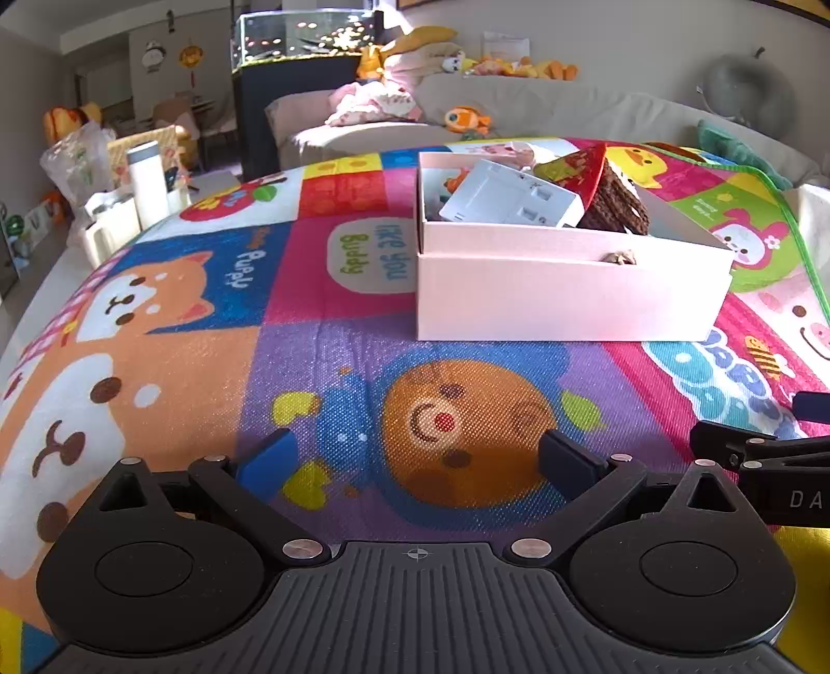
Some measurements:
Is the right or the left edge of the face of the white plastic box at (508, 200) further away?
left
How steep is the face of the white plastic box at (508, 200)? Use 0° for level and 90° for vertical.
45°
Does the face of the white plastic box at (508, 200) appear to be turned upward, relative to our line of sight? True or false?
true
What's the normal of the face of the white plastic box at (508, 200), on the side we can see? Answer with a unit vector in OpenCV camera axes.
(-0.52, -0.28, -0.80)
